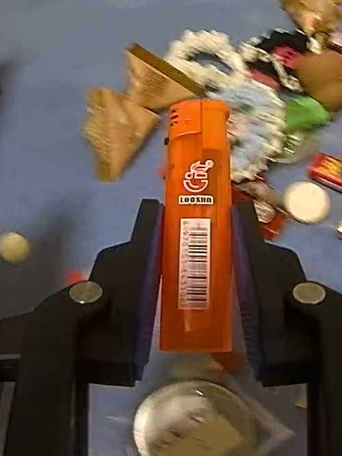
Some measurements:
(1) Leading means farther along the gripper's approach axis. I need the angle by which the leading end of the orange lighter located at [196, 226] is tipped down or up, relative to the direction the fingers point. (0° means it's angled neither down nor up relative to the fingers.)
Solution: 47 degrees up
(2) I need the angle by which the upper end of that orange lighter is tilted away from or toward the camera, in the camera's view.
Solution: 12 degrees away from the camera
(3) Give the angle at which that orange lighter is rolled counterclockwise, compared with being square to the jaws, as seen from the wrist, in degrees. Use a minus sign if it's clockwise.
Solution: -1
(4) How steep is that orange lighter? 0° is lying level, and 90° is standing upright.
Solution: 17 degrees
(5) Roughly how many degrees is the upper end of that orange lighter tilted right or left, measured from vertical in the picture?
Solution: 1 degree right
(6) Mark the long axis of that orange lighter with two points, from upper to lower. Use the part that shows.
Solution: [197, 99] and [194, 352]
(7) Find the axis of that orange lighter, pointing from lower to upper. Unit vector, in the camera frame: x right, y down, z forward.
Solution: x=0.03, y=-0.98, z=0.19
